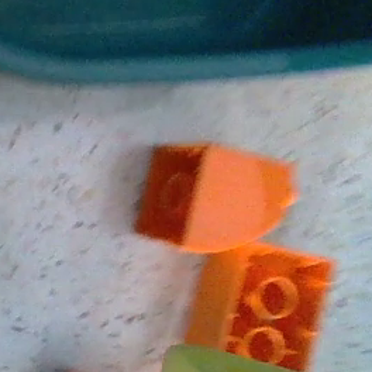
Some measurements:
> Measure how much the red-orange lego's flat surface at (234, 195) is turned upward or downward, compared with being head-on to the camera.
5° down
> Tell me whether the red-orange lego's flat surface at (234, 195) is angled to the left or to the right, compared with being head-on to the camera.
right
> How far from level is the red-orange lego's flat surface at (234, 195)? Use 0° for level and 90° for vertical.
0°
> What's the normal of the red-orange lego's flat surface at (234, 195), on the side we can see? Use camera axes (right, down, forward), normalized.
[0.50, 0.06, -0.87]
